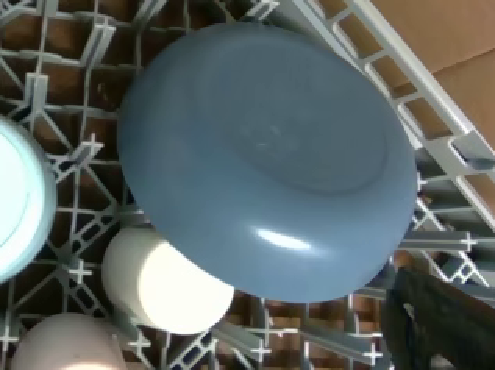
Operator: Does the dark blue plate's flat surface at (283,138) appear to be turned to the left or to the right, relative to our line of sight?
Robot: Right.
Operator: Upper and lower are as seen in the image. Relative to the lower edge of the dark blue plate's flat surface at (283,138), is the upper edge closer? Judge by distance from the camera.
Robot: No.
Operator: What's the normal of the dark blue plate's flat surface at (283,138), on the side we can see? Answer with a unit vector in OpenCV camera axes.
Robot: [0.41, -0.43, -0.80]
